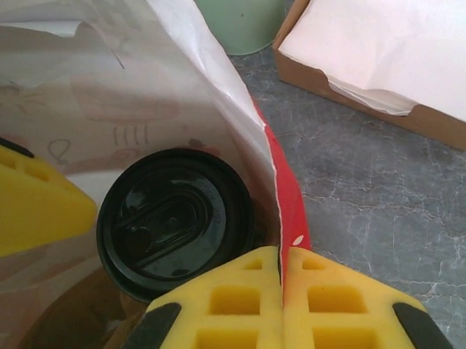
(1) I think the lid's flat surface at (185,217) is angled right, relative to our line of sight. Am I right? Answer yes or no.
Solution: No.
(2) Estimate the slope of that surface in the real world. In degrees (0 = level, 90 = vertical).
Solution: 5 degrees.
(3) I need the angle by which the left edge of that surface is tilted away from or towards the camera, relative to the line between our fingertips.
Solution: 2 degrees away from the camera.
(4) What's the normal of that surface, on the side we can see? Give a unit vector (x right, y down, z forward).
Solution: [-0.18, -0.22, -0.96]
